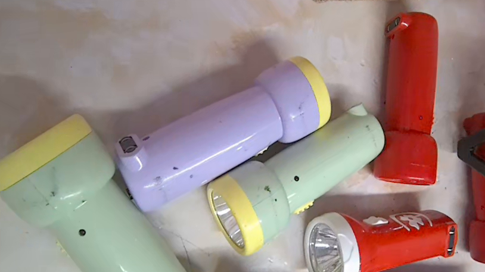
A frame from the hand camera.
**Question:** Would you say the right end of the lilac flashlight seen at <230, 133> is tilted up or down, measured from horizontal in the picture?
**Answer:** Up

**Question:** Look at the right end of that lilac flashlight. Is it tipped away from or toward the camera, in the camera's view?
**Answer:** Away

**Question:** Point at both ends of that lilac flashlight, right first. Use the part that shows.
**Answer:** <324, 82> and <127, 187>

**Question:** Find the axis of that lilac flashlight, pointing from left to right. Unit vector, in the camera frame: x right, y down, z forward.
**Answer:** (0.86, -0.44, 0.25)

